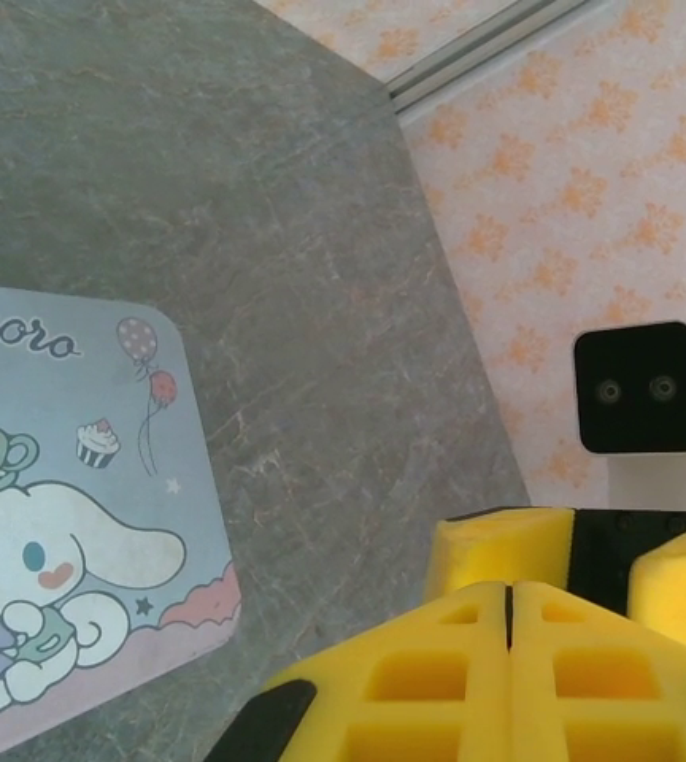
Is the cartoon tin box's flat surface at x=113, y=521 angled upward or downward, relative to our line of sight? up
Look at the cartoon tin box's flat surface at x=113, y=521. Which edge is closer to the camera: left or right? left
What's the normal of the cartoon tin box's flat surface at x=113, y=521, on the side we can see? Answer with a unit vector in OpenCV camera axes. (0.76, -0.31, -0.58)
